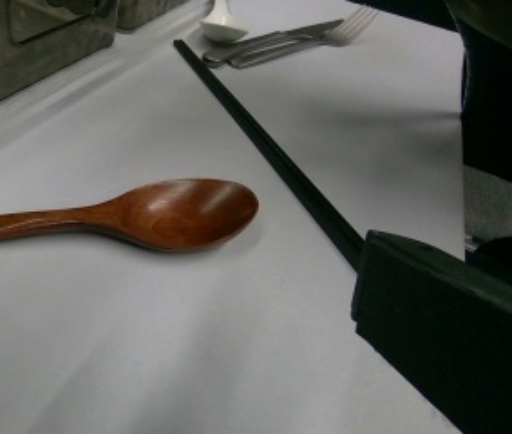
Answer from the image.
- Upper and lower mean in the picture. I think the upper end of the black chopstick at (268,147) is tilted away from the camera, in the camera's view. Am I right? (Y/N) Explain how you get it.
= Ends: upper (176,40); lower (365,262)
Axis, lower to upper (right, down, forward): [-0.49, -0.73, 0.48]
Result: Y
